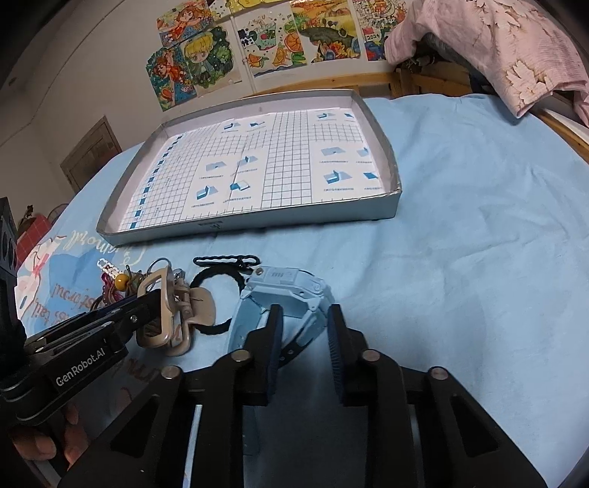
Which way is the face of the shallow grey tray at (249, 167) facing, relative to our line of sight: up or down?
Up.
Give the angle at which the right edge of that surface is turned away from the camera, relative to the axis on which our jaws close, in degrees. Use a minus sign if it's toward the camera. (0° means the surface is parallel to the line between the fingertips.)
-6
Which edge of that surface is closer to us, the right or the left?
The right edge.
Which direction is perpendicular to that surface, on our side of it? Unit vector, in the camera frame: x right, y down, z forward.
(-0.14, -0.51, -0.85)
